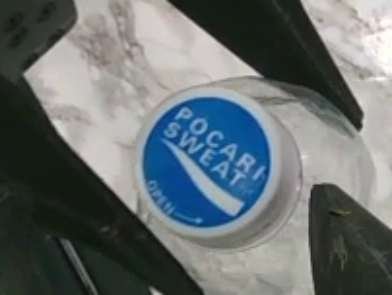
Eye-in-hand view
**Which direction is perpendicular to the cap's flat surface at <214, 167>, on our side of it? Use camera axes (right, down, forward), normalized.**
[-0.21, -0.16, -0.96]

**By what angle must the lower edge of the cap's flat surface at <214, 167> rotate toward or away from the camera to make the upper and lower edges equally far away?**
turn it away from the camera by 8°

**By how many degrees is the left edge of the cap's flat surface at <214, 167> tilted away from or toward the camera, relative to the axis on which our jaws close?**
away from the camera by 12°

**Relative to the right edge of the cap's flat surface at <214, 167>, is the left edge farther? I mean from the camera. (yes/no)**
yes

